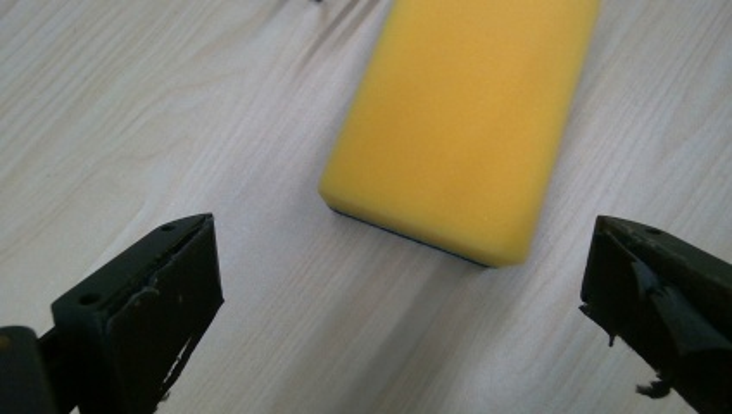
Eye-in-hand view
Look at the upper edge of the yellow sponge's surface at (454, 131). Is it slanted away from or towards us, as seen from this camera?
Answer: away
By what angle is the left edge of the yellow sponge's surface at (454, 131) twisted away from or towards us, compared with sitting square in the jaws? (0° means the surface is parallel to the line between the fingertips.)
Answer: away by 2 degrees
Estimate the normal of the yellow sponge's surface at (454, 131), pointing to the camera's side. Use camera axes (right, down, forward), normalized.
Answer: x=-0.04, y=-0.19, z=-0.98
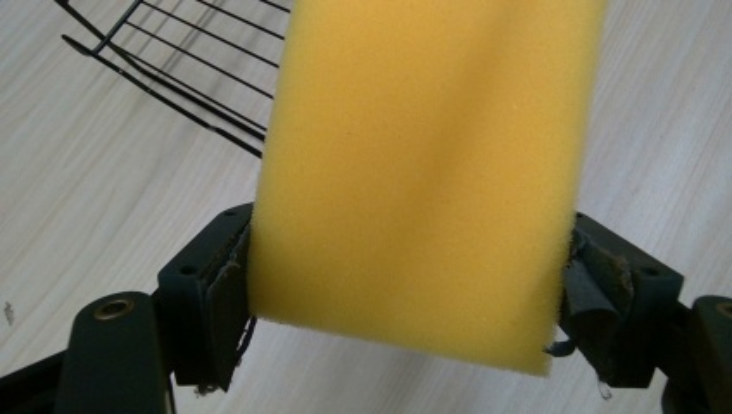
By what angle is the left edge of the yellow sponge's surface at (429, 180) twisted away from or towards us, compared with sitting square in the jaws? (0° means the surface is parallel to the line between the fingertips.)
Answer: away by 7 degrees
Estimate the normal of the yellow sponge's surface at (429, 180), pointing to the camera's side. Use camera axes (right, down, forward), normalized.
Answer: x=-0.12, y=0.02, z=-0.99
